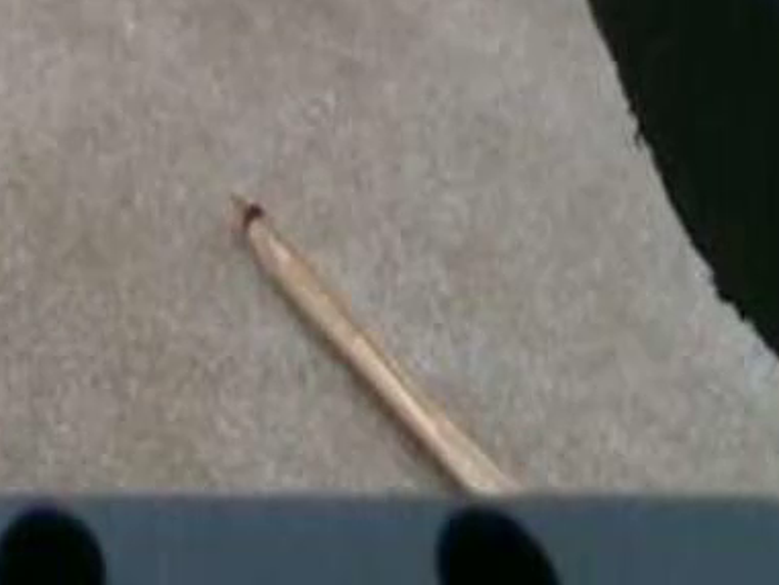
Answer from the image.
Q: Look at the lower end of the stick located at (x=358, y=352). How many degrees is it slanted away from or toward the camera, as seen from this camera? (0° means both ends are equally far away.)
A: toward the camera by 13 degrees
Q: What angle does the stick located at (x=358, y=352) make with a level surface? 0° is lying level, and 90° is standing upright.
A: 0 degrees
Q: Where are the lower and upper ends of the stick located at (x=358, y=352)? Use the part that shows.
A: (x=501, y=512) and (x=233, y=211)
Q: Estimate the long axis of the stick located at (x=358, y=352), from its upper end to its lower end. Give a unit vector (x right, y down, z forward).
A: [0.77, 0.60, -0.22]
